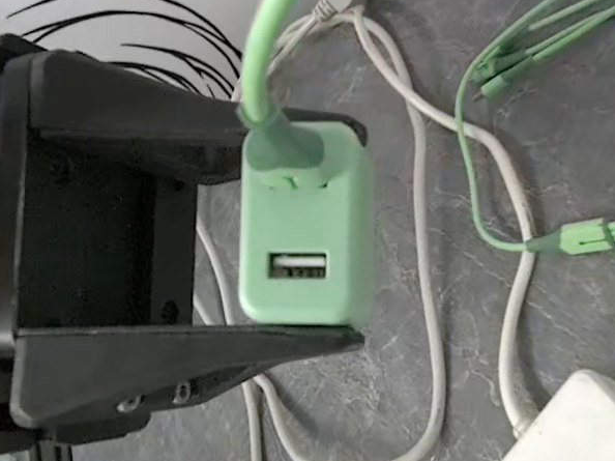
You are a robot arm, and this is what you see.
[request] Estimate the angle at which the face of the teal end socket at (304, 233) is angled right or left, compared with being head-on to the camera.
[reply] left by 10°
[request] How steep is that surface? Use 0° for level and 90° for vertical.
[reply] 43°
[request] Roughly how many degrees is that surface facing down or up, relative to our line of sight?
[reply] up by 3°
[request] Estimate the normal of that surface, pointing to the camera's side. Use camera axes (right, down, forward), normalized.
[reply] (-0.18, -0.06, -0.98)
